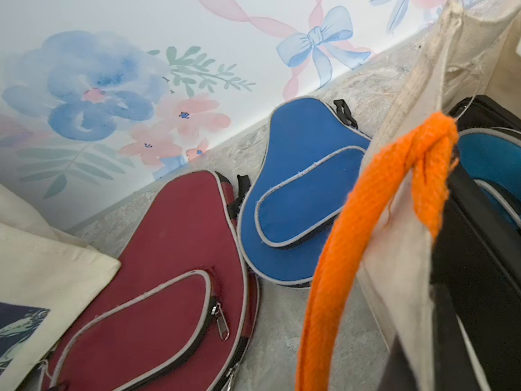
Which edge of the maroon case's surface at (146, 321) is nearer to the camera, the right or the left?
right
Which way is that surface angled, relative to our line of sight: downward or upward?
up
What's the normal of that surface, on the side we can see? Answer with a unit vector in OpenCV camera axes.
(-0.51, -0.57, -0.64)
